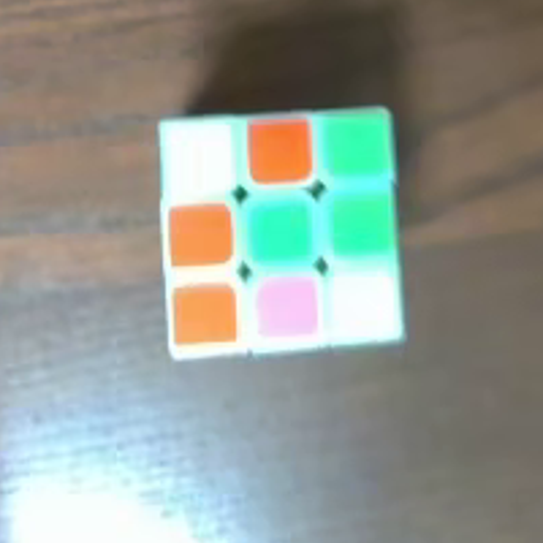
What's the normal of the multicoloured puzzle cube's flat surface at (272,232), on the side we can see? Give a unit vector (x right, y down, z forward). x=0.00, y=0.14, z=-0.99
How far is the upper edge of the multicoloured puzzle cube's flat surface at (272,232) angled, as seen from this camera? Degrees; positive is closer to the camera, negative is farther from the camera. 6
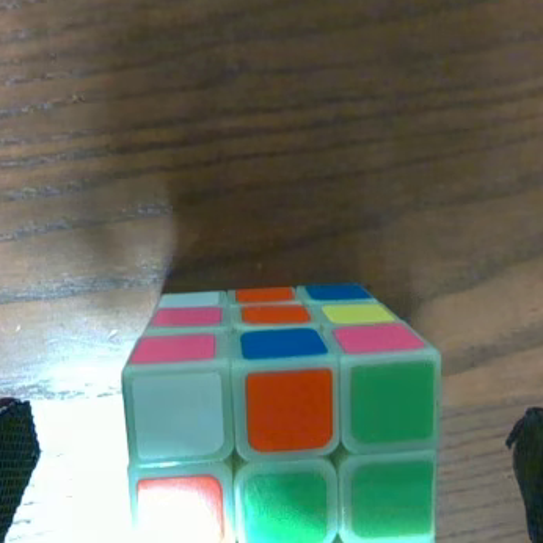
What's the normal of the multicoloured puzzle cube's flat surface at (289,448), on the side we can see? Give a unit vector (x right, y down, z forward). x=0.07, y=0.16, z=-0.99
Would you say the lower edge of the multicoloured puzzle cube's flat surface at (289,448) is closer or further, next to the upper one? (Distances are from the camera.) further
